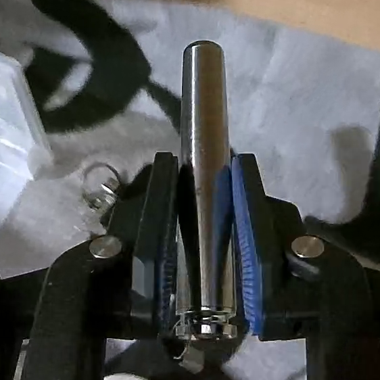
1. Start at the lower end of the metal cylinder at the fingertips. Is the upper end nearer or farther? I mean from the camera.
farther
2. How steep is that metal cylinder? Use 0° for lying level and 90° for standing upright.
1 deg
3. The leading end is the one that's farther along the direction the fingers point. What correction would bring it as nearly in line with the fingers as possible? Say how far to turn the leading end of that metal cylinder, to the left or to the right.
0 deg
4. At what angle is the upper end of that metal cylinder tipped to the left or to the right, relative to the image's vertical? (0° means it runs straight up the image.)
0 deg
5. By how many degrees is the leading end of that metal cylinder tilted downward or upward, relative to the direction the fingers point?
up by 32 deg
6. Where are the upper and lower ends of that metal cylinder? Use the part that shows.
(204,41) and (205,338)
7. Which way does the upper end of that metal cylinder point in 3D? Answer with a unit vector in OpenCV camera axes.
(0.02, -0.90, 0.44)
